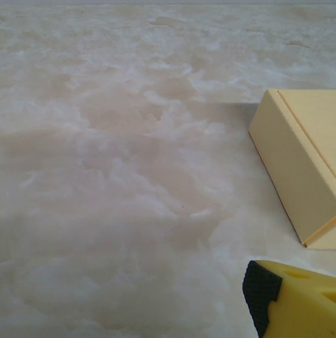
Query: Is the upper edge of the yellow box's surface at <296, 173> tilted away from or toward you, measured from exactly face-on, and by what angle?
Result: 4 deg toward me
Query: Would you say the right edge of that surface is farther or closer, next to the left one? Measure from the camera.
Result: Closer
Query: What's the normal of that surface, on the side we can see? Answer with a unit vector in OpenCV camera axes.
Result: [-0.98, 0.03, -0.19]
